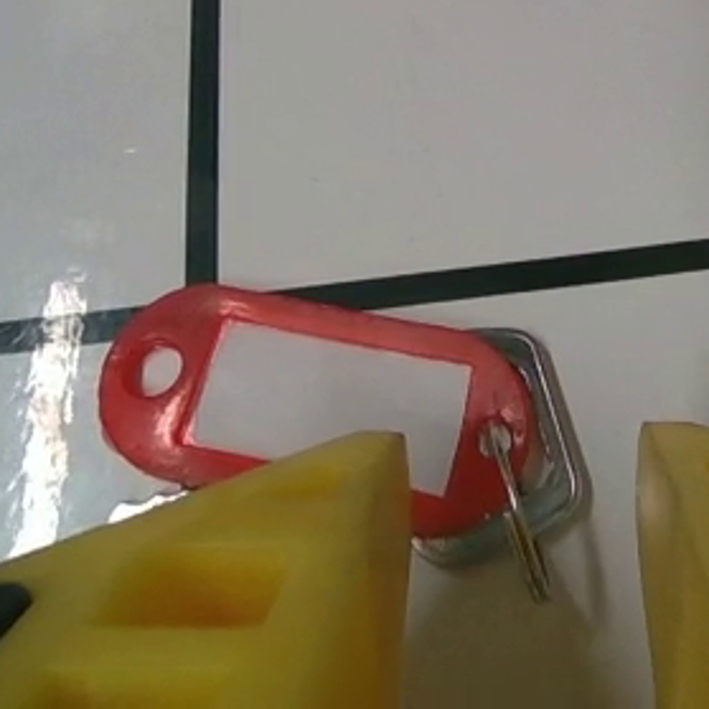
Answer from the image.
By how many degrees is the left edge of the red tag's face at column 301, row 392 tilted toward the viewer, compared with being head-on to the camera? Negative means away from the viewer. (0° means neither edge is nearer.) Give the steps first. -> Normal (right, down, forward): (-0.14, -0.26, -0.95)
Result: -11
